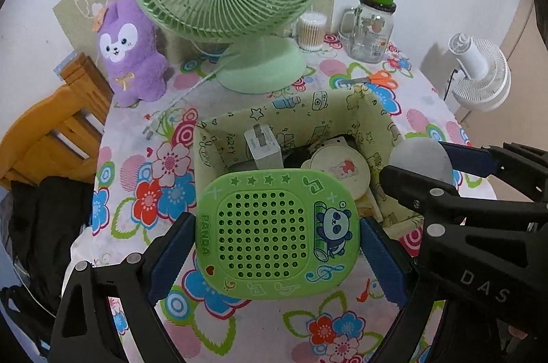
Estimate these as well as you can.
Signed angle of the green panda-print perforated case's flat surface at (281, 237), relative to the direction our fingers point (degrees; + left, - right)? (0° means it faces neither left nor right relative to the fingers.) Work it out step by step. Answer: Normal (right, down, forward): (-0.02, -0.25, -0.97)
Fingers: (0.00, -0.38, 0.93)
Result: 2
